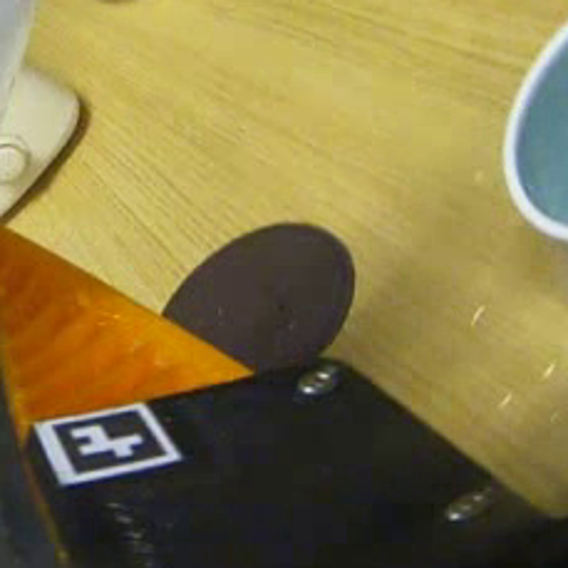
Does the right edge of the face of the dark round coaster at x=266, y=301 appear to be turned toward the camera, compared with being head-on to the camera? Yes.
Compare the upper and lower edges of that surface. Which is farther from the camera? Upper.
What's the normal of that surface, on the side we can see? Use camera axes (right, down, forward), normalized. x=-0.51, y=-0.32, z=-0.80
